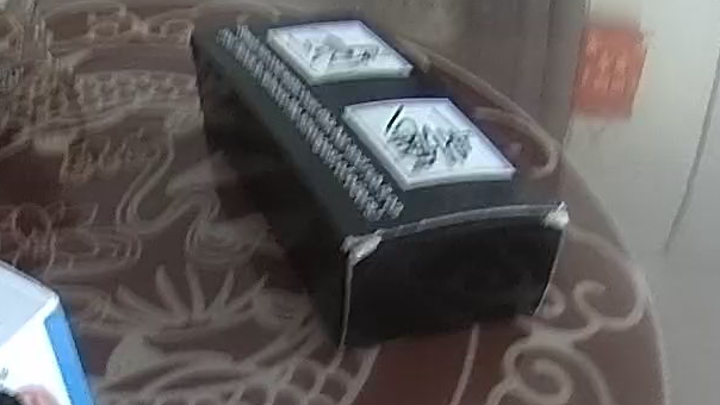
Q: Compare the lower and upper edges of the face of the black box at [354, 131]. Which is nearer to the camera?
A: lower
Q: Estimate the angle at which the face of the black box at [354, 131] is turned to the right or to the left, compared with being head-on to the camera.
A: right by 4 deg
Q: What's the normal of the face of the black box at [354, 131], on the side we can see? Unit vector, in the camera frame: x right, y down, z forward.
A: x=0.06, y=-0.78, z=-0.62
